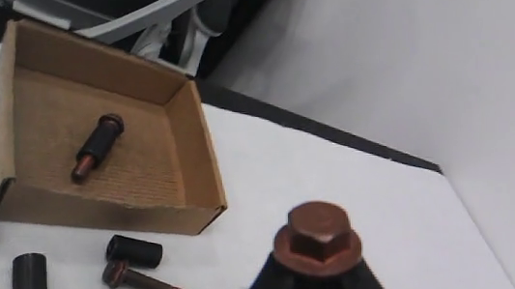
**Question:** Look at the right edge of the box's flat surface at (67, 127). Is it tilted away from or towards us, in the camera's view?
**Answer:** Away.

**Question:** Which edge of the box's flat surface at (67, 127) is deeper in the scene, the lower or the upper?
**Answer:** Upper.

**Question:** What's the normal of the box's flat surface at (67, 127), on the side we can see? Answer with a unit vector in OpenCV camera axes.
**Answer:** [0.56, -0.63, -0.54]

